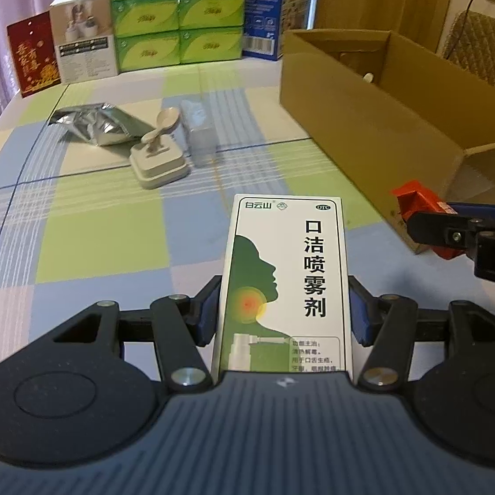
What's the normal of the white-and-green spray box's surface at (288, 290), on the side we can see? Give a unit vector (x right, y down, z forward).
[-0.07, -0.51, -0.86]
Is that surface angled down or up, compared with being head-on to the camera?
Up.
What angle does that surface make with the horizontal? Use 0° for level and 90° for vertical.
8 degrees.
